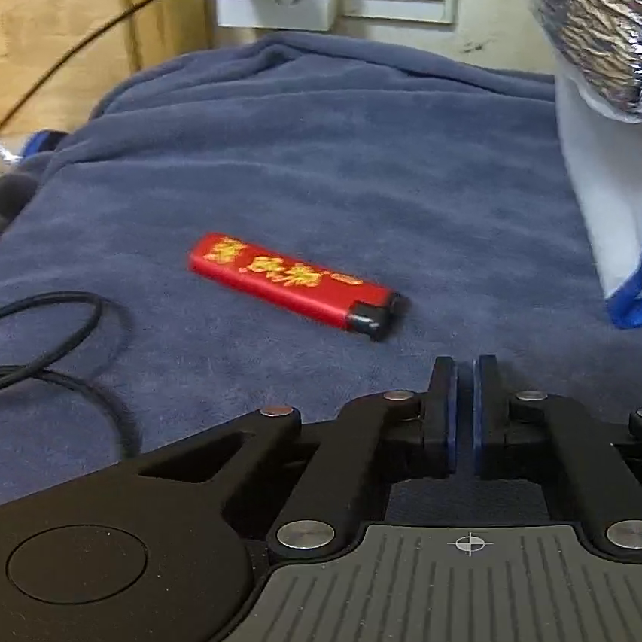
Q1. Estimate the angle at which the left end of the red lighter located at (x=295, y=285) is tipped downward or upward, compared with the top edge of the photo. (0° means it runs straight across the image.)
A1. 20 deg upward.

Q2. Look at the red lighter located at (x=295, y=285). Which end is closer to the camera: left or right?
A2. The right end.

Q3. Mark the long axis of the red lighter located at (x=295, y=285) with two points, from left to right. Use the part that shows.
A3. (x=192, y=247) and (x=399, y=321)

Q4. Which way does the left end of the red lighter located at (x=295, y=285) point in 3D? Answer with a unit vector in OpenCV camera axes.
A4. x=-0.86, y=-0.31, z=0.41

